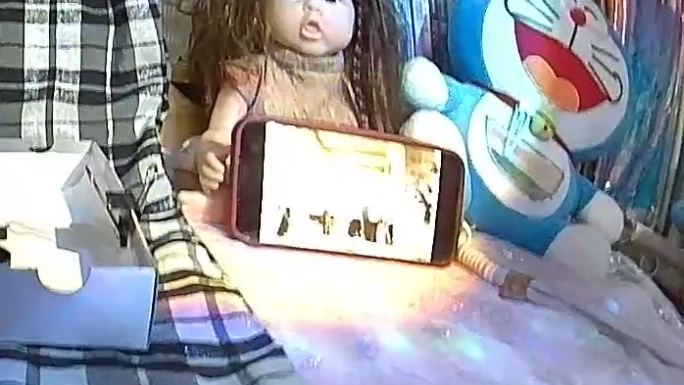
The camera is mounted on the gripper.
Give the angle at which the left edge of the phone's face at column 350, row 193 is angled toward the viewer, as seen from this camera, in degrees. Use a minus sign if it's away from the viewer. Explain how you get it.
Normal (right, down, forward): (0.38, 0.08, -0.92)
Result: 23
